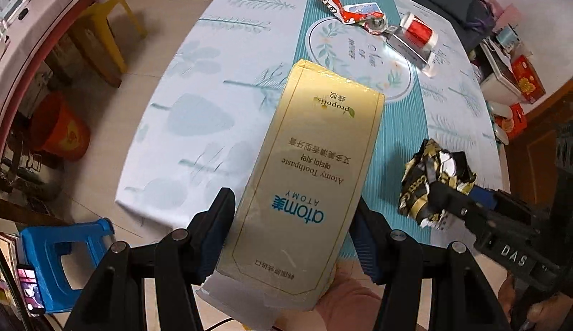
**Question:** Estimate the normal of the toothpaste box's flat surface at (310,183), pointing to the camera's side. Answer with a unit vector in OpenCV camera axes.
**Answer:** (-0.02, -0.08, -1.00)

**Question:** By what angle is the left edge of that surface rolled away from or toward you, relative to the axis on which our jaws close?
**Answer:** 2° away from me

